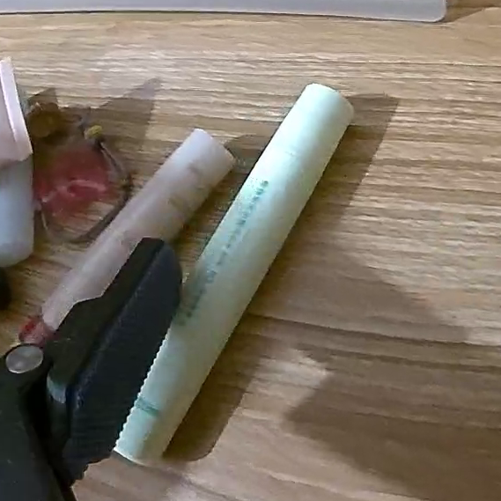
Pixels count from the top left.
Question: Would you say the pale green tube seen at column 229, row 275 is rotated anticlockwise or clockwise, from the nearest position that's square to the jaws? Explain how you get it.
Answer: Ends: upper column 332, row 89; lower column 131, row 460
Axis, lower to upper (right, down, forward): x=0.47, y=-0.87, z=0.16
Fingers: x=0.18, y=-0.50, z=0.85
Result: Clockwise

